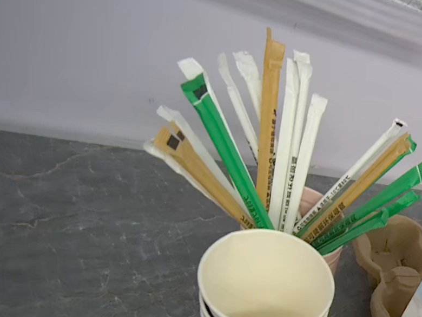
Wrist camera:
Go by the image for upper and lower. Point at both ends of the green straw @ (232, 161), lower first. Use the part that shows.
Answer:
(267, 231) and (190, 76)
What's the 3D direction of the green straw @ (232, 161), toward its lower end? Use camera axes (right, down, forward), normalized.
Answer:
(0.37, 0.78, 0.50)
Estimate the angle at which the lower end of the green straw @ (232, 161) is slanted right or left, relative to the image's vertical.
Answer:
Right by 26 degrees
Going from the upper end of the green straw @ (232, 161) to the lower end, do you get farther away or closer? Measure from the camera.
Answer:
Farther away
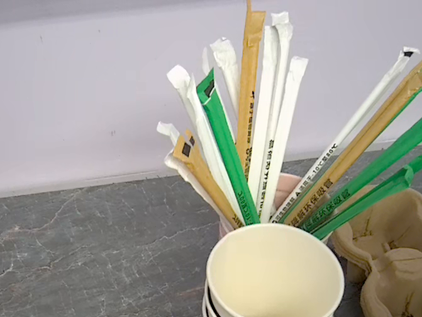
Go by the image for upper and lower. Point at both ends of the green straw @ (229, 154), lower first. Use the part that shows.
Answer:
(253, 224) and (201, 76)
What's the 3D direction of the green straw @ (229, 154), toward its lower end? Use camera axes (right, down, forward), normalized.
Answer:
(0.37, 0.76, 0.54)
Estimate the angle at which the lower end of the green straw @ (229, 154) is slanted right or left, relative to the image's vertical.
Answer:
Right by 19 degrees
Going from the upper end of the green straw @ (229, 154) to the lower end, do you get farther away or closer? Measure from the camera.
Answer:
Farther away
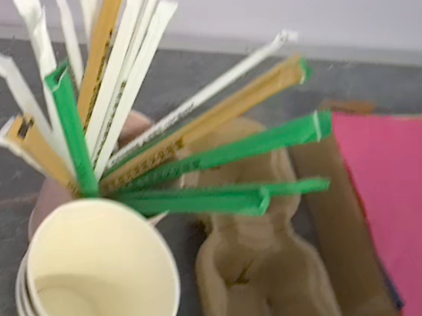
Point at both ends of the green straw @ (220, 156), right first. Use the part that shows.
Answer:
(332, 121) and (122, 186)
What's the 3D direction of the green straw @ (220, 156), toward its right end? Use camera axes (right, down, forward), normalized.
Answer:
(0.81, -0.24, -0.54)
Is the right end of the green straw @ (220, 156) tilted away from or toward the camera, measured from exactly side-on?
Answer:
Toward
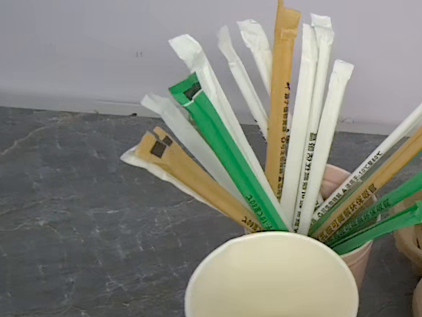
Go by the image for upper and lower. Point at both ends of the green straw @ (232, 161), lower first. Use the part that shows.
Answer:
(278, 234) and (181, 79)
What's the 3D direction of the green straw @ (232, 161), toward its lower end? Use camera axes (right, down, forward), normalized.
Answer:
(0.41, 0.71, 0.57)
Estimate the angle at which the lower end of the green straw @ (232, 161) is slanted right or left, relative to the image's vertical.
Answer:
Right by 32 degrees
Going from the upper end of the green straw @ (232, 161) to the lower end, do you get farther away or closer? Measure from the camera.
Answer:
Farther away
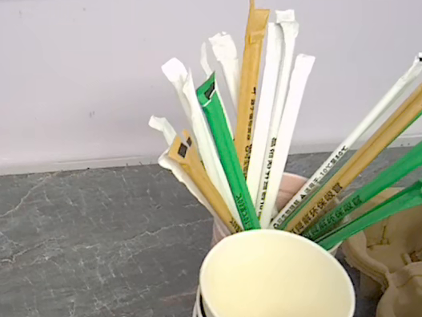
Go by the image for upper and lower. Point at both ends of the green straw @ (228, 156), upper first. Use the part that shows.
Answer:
(203, 78) and (252, 230)
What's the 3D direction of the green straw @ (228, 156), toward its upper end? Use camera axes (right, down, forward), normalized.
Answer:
(-0.31, -0.76, -0.58)
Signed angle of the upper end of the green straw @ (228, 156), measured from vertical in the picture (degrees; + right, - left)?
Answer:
-18
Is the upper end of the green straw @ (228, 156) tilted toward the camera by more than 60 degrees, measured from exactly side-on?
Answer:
No
